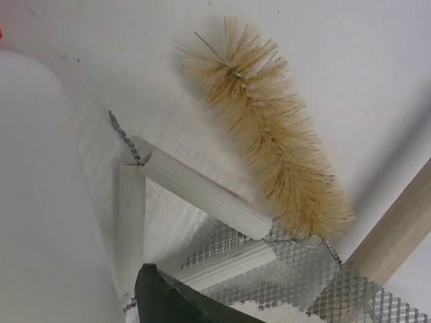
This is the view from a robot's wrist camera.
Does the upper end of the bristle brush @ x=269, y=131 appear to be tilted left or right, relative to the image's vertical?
left
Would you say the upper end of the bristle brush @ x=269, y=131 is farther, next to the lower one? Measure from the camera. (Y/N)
N
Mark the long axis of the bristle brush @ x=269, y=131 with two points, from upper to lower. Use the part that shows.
x=211, y=22 and x=329, y=243
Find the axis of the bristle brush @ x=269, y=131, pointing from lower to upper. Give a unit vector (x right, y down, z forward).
x=-0.46, y=-0.82, z=-0.34
